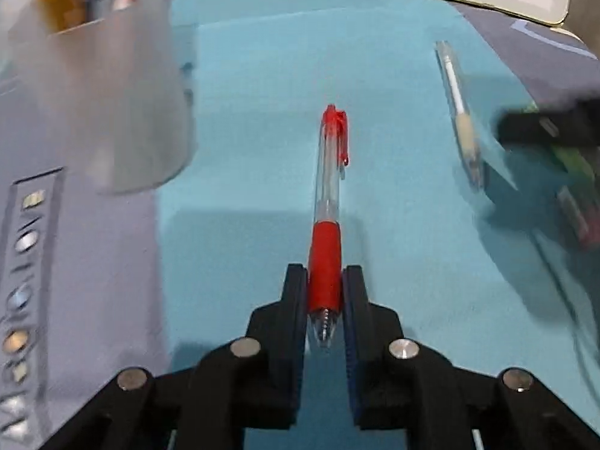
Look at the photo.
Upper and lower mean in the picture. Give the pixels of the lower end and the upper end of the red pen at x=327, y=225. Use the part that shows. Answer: x=321, y=345 and x=333, y=104
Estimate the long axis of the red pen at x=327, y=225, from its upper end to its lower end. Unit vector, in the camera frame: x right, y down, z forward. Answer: [-0.09, 0.70, -0.71]
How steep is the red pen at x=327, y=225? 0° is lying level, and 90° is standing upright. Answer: 17°
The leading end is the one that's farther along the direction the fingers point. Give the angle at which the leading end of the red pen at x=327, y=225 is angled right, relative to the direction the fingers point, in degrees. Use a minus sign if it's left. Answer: 2
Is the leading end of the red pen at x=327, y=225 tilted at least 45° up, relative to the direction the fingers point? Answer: Nope
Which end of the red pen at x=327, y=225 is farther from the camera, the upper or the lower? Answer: Upper
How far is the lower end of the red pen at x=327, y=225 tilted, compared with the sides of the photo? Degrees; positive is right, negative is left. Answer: -3
